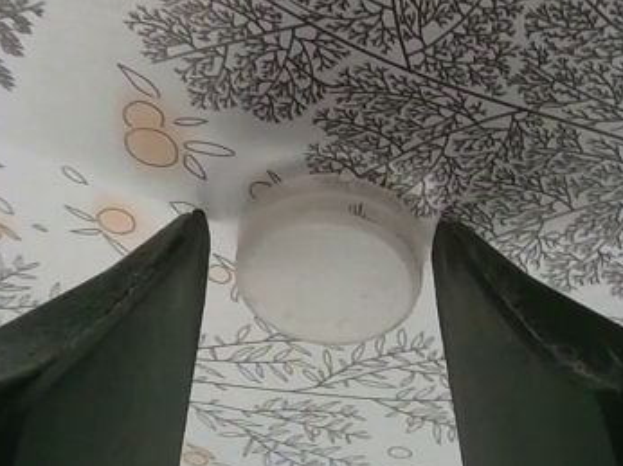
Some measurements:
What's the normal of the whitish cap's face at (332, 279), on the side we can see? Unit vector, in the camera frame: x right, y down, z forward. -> x=0.01, y=0.59, z=-0.80
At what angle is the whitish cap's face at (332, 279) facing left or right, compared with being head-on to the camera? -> 3 degrees right.
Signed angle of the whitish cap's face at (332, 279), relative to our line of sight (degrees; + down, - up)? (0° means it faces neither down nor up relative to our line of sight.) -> 40
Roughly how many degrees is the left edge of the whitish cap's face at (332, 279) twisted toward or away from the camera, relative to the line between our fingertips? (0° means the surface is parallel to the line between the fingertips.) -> 2 degrees toward the camera.
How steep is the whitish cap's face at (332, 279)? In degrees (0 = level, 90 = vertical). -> 10 degrees.
